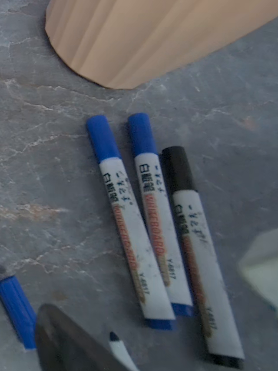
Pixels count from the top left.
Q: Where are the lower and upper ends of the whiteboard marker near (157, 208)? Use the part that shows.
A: (182, 315) and (135, 114)
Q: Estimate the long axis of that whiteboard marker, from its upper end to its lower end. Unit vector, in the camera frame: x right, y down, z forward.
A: (0.14, 0.92, -0.38)
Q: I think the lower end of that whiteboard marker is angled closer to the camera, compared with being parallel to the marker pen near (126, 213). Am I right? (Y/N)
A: Y
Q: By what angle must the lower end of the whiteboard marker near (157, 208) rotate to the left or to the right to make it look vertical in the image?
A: turn it left by 13°
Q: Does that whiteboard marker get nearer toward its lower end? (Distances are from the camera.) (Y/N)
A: Y
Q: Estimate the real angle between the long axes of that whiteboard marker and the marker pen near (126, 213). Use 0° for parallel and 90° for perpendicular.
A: 10°
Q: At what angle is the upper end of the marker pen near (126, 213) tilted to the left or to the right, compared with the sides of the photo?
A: left by 17°
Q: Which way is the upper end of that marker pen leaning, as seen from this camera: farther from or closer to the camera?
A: farther
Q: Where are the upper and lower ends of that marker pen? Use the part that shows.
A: (96, 115) and (162, 329)
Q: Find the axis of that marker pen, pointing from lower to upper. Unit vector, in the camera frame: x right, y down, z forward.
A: (-0.24, -0.94, 0.24)
